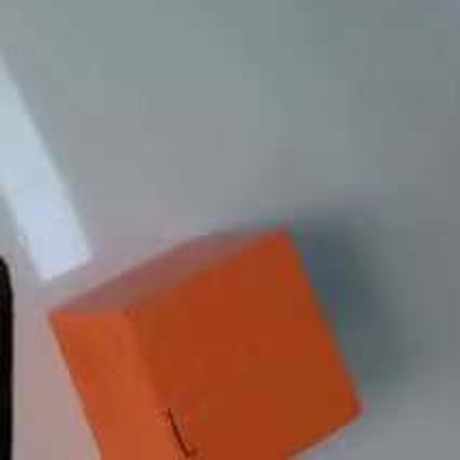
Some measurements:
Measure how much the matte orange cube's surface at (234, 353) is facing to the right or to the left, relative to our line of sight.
To the right by 27°
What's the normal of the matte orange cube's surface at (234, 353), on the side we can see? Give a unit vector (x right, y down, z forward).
x=0.45, y=-0.15, z=-0.88
